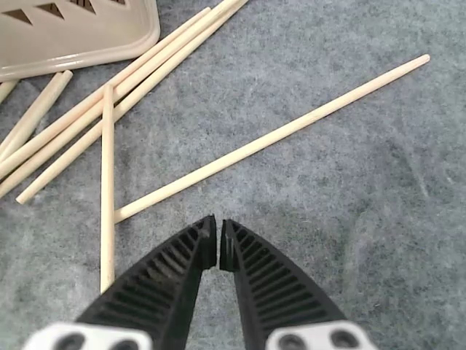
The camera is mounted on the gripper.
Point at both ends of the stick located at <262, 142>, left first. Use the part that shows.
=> <113, 218> and <429, 57>
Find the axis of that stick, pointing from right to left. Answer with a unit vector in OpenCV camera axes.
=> x=-0.88, y=0.46, z=-0.13
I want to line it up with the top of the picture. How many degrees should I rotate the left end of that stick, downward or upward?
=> turn it 27 degrees up
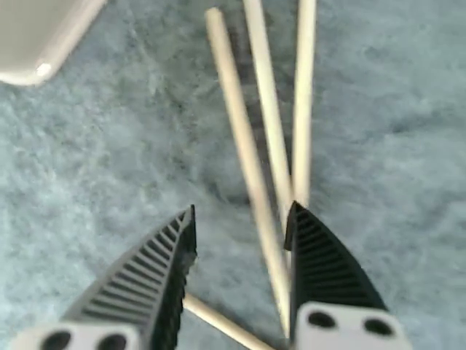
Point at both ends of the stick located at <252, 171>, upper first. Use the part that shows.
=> <211, 8> and <292, 335>
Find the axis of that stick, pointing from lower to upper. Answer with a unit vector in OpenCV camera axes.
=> x=-0.25, y=-0.96, z=-0.15
